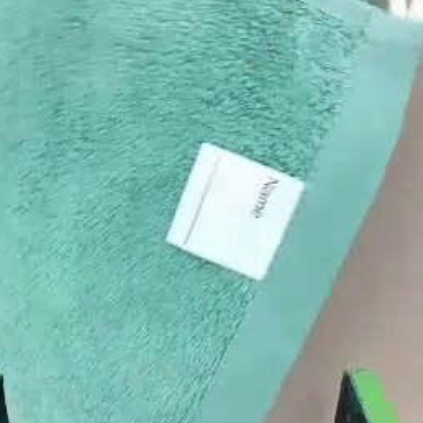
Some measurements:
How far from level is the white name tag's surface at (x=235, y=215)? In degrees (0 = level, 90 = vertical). 0 degrees
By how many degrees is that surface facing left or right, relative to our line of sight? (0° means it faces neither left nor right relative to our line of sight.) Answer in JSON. {"direction": "left", "degrees": 2}
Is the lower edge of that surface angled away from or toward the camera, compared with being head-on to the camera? away
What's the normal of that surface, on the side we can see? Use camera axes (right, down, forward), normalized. [-0.06, 0.23, -0.97]
